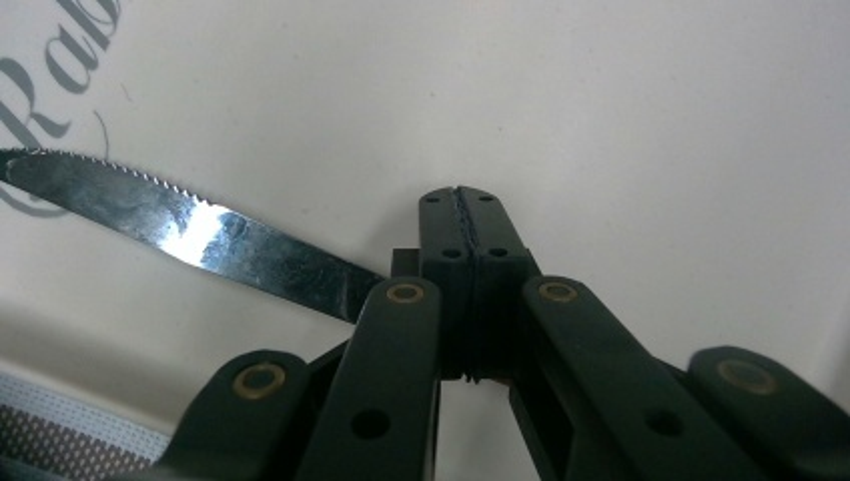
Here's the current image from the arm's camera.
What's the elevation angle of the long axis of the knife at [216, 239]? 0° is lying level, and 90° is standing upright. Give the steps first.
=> Ends: left [0, 150]; right [371, 304]
Axis, right to left (right, down, forward): (-0.92, -0.39, -0.08)
Up: (0.09, 0.00, -1.00)
Result: 1 degree
